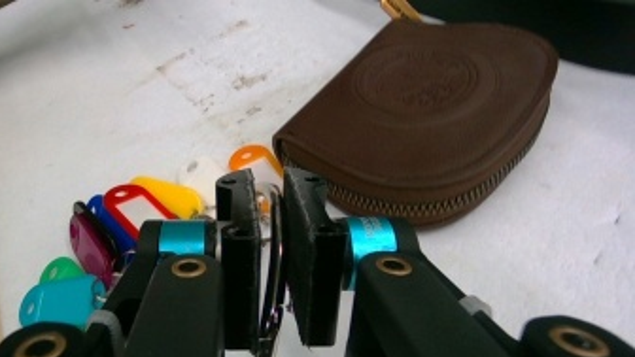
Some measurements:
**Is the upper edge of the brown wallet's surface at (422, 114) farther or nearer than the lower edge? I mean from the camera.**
Farther

